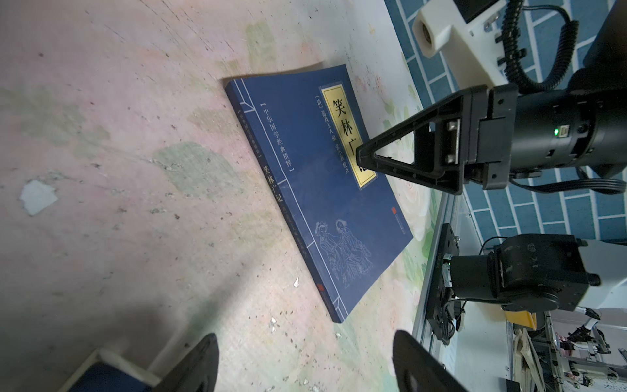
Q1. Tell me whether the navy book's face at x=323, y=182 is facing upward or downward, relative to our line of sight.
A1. up

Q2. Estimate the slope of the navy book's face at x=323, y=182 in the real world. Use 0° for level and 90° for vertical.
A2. 4°

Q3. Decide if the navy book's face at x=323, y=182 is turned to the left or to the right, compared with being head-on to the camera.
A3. right

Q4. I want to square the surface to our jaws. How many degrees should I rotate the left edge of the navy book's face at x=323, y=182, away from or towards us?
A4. turn it 38° away from us

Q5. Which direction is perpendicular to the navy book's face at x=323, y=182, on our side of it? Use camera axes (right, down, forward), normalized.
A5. [0.65, -0.21, -0.73]

